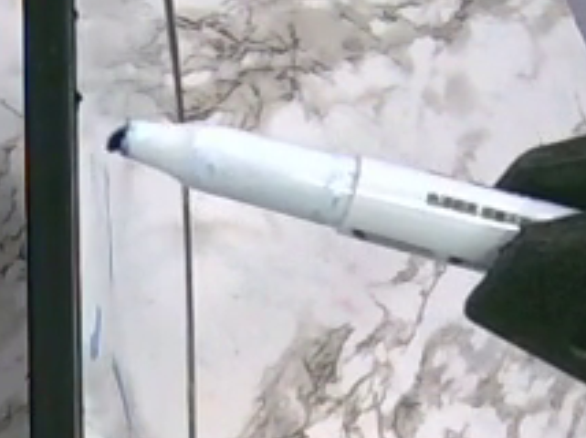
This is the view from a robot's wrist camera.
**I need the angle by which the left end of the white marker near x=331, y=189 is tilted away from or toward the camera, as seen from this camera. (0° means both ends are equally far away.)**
0°

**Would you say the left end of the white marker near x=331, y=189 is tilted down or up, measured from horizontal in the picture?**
up

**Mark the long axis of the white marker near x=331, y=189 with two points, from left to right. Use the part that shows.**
x=110, y=130 and x=556, y=250

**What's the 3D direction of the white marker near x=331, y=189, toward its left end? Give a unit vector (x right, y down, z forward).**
x=-0.96, y=-0.27, z=0.03

